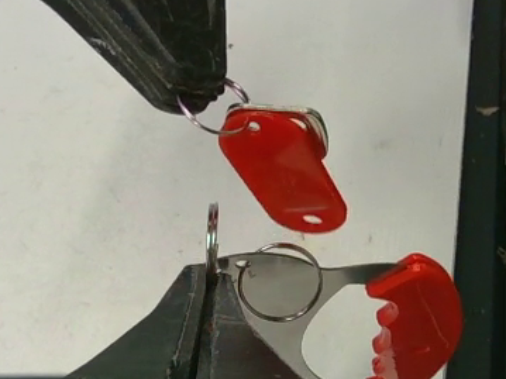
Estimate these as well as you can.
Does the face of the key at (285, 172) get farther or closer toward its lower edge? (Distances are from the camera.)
farther
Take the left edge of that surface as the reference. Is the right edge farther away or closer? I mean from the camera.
closer
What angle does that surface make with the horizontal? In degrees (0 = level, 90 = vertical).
81 degrees
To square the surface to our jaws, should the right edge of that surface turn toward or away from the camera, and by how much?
turn it 11 degrees away from the camera
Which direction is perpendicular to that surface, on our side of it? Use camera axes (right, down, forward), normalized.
[-0.18, 0.71, -0.68]
